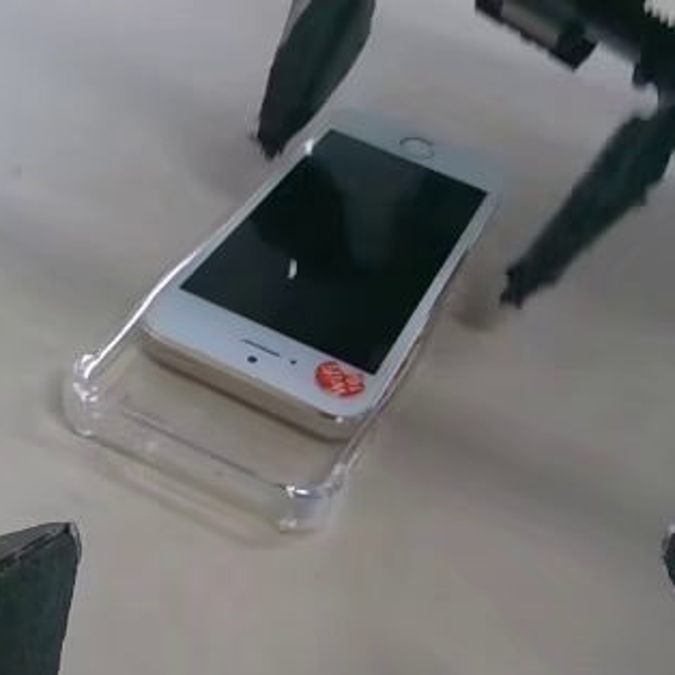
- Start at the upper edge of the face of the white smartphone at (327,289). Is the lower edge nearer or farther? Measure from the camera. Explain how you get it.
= Normal (right, down, forward): [0.23, -0.74, -0.63]
Result: Nearer.
